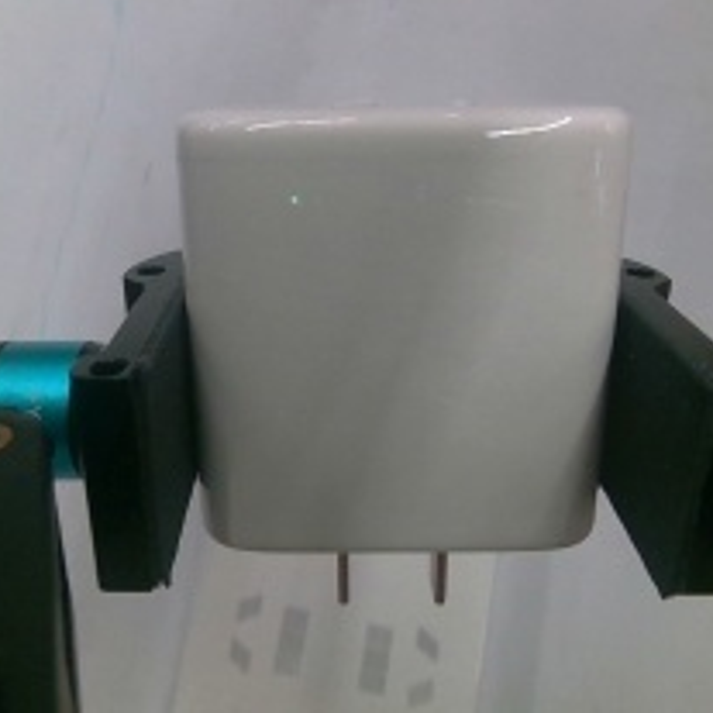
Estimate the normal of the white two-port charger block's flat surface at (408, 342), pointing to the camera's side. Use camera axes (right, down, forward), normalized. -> [0.01, 0.35, -0.94]
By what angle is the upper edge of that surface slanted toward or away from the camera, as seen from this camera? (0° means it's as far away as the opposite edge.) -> 19 degrees toward the camera
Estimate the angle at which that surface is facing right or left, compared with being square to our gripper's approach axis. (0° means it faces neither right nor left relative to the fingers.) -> 2 degrees left
